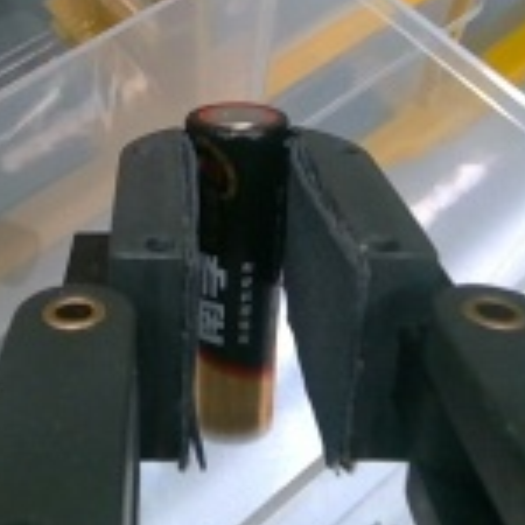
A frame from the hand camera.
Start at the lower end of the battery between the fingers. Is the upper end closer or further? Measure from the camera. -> closer
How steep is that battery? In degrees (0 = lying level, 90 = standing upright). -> 43 degrees
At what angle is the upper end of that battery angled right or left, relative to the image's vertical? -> right by 1 degree
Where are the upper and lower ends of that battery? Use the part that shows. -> <242, 103> and <238, 439>
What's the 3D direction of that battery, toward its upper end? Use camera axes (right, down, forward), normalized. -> [0.03, -0.96, -0.29]
